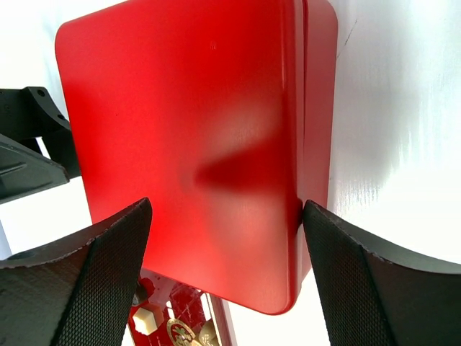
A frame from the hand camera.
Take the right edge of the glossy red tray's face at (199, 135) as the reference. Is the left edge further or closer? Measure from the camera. further
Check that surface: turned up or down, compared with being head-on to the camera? down
